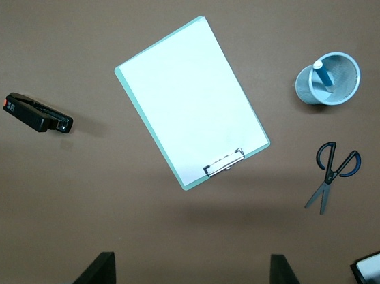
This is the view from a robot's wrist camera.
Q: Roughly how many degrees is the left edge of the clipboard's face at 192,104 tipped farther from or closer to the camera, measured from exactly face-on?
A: 7° farther from the camera
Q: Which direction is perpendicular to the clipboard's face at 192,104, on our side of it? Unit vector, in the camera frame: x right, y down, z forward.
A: x=-0.13, y=0.07, z=-0.99
